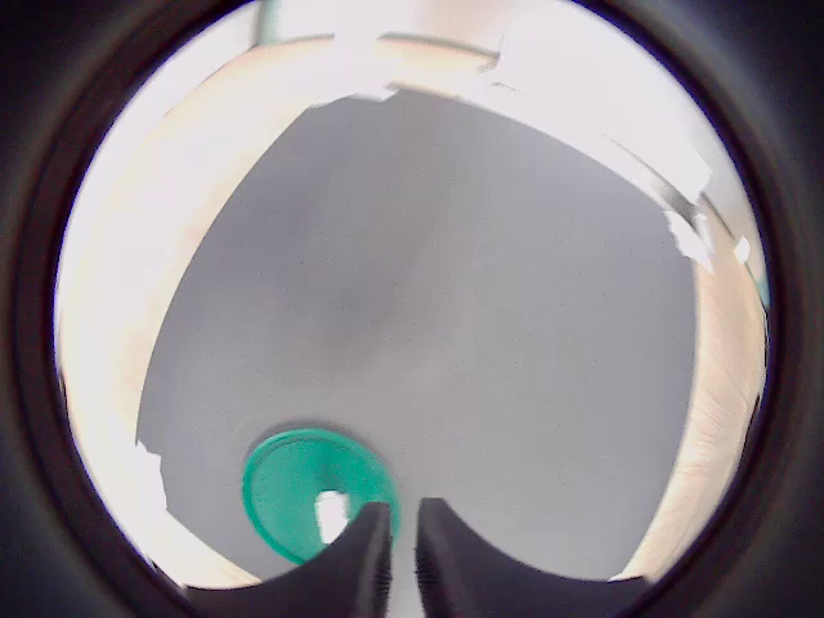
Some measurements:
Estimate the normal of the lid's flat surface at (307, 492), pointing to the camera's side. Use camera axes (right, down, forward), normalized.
x=0.07, y=-0.33, z=-0.94

